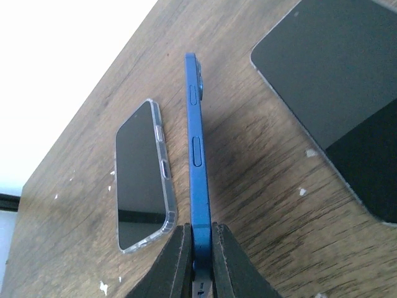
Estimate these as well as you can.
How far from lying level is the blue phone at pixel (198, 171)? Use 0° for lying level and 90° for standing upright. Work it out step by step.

Ends: lower (205, 297); upper (191, 53)
Axis, upper to lower (right, down, forward): x=0.05, y=0.78, z=-0.62
Up: x=-0.67, y=-0.32, z=-0.67
Result: 7 degrees

